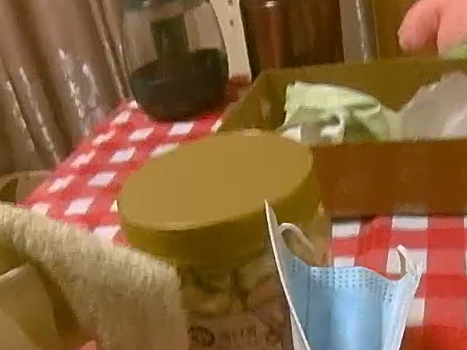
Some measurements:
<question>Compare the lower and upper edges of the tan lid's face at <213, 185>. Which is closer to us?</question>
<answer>the lower edge</answer>
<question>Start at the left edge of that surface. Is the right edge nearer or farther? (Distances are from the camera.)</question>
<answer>nearer</answer>
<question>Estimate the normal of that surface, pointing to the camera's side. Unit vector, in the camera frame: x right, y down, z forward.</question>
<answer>x=-0.21, y=-0.87, z=-0.45</answer>
